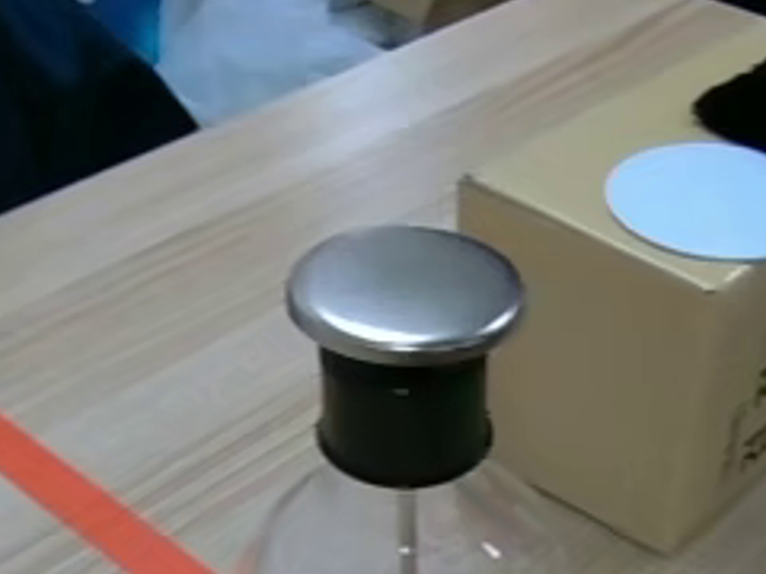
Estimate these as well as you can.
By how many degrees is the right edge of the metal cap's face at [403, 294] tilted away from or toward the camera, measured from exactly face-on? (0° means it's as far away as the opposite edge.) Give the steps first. Normal (right, down, forward): [-0.01, -0.83, -0.55]
Result: 0 degrees.
